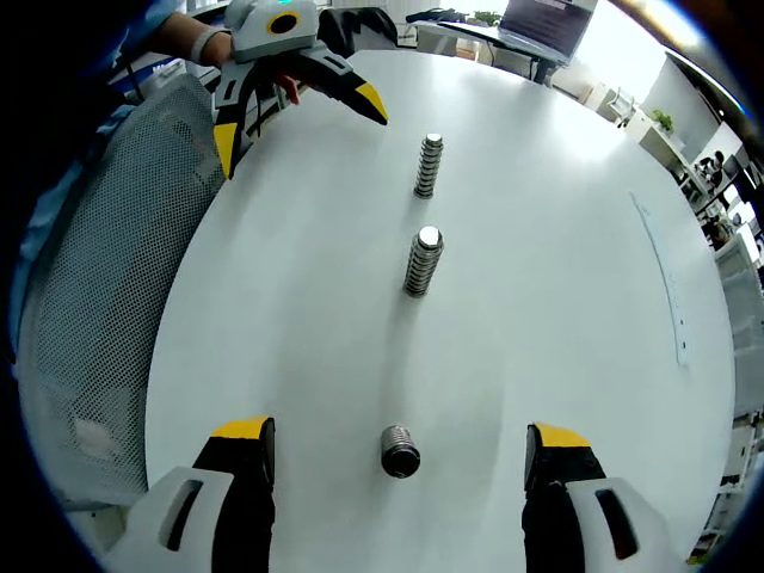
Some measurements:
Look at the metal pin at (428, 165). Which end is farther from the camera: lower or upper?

lower

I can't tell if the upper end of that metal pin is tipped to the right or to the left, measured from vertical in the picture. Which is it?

right

